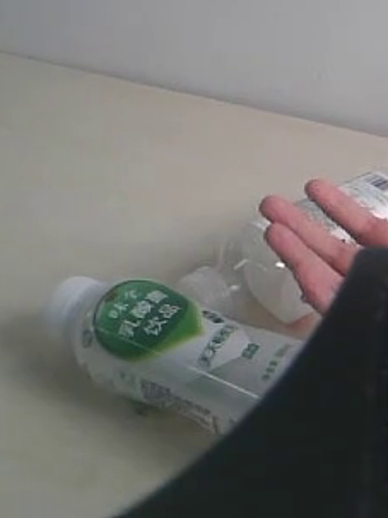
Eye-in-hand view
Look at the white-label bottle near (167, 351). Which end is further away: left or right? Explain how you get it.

Ends: right (283, 395); left (47, 306)
Axis, left to right (right, down, forward): [0.79, 0.28, -0.55]
Result: The left end.

